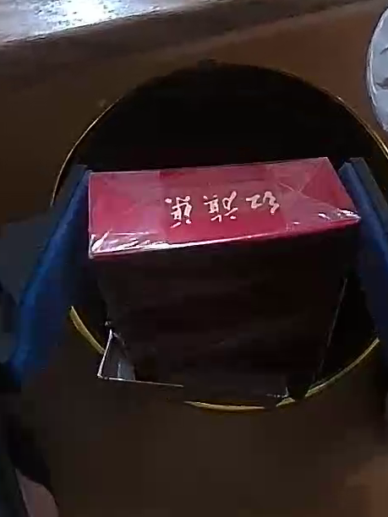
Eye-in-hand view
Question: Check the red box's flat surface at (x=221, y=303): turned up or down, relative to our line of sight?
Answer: down

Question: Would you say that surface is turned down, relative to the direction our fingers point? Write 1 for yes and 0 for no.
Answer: 1

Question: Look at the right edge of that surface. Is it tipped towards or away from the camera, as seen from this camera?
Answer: away

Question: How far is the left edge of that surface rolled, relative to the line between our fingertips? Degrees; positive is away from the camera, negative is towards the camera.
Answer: -7

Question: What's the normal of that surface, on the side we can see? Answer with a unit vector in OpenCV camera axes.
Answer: (0.11, 0.79, -0.61)

